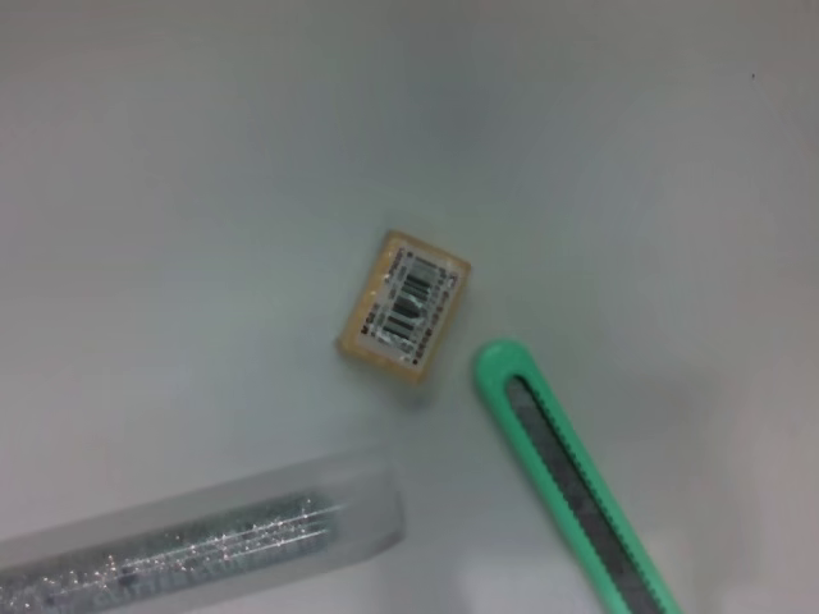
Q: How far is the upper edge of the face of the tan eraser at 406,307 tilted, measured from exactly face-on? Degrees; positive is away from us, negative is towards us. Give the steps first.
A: Normal (right, down, forward): (0.10, -0.09, -0.99)
Result: 5
